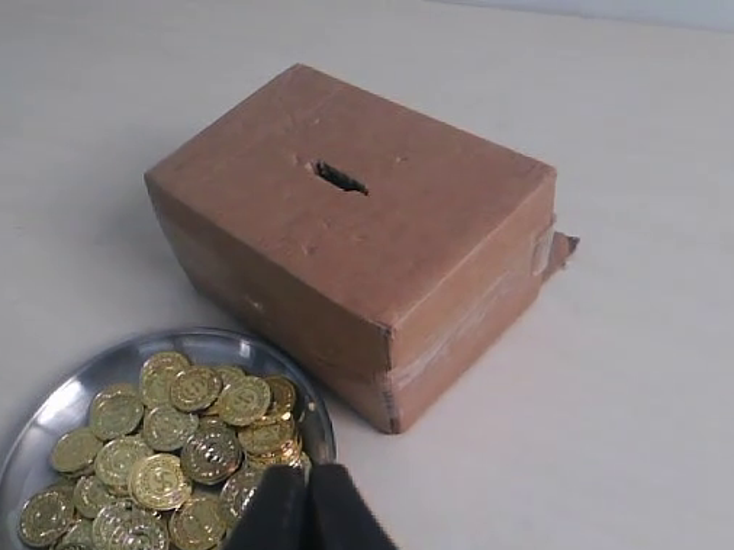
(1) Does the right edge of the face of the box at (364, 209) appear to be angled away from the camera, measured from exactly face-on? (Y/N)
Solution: N
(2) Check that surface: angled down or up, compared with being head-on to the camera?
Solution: Up.
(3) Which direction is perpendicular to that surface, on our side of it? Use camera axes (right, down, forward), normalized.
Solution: (-0.13, -0.66, -0.74)
